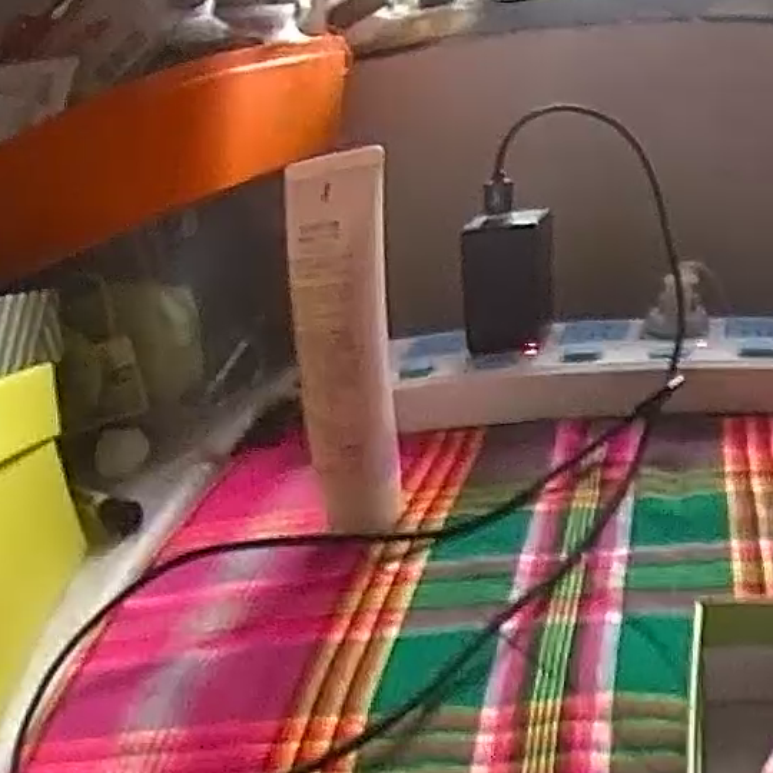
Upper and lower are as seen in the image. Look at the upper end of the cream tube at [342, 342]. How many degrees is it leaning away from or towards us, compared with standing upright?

4 degrees away from us

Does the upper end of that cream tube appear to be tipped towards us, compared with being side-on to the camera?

Yes

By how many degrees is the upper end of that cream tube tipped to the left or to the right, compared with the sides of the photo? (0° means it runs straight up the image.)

4 degrees to the left

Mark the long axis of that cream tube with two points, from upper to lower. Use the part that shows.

[339, 151] and [365, 533]

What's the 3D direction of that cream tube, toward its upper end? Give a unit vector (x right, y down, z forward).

x=-0.14, y=-0.96, z=-0.25

